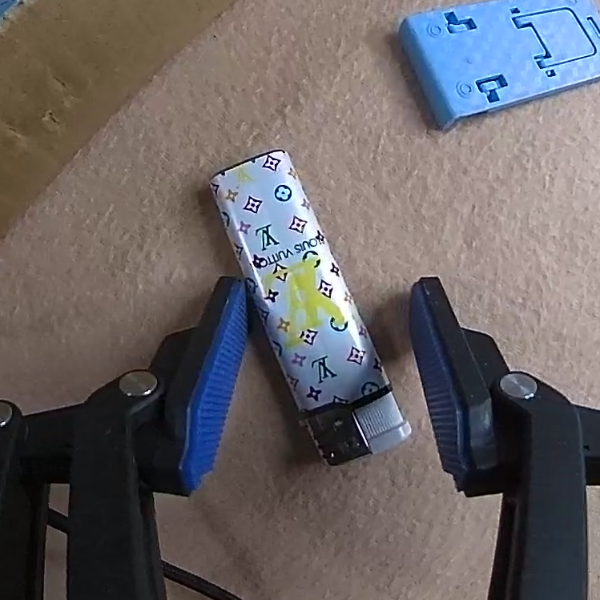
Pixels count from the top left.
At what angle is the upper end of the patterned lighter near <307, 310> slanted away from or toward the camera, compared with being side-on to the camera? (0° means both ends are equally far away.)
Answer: Away from the camera by 3 degrees.
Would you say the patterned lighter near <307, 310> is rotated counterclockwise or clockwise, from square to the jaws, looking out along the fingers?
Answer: Counterclockwise.
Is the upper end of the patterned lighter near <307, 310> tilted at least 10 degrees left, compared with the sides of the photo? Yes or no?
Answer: Yes.
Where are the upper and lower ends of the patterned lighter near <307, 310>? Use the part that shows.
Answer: <246, 160> and <372, 456>
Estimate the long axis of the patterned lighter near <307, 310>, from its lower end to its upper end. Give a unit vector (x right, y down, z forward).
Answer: (-0.38, -0.92, 0.08)
